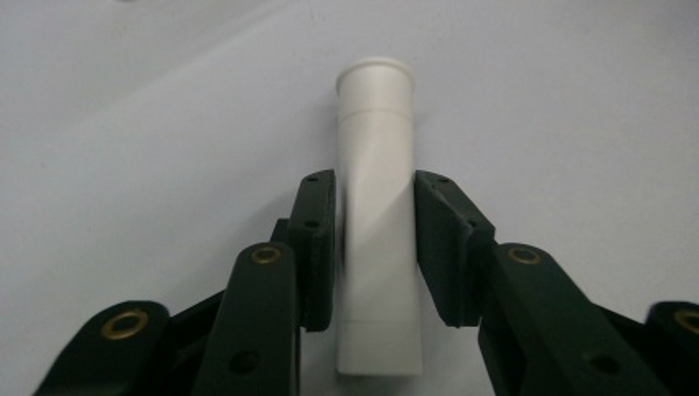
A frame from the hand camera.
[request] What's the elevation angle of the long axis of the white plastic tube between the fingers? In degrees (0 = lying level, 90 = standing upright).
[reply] 6°.
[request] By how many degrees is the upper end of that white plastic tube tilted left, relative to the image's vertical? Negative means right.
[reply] 1
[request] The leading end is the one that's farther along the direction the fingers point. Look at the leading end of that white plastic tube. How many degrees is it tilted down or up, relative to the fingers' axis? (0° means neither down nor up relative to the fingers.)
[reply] 57° up.
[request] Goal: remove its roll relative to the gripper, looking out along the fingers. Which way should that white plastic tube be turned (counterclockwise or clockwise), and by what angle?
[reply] 0°.
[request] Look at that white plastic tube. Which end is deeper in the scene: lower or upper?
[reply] The upper end.
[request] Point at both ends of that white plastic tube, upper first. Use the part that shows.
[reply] 373,58 and 380,375
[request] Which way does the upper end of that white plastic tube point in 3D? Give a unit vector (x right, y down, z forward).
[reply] x=0.00, y=-0.96, z=0.27
